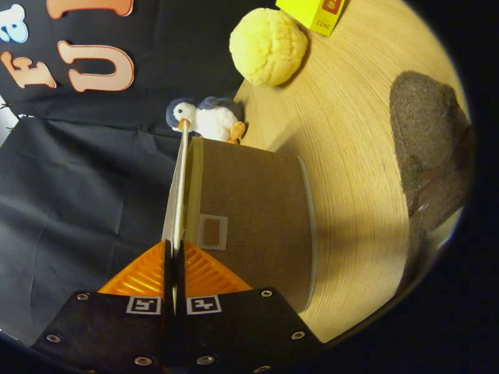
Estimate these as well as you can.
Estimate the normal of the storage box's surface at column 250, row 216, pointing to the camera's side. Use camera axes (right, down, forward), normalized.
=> x=0.50, y=-0.38, z=-0.78
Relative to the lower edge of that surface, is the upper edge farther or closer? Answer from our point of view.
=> Farther.
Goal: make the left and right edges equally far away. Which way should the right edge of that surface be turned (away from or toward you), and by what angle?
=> Turn it 32 deg toward me.
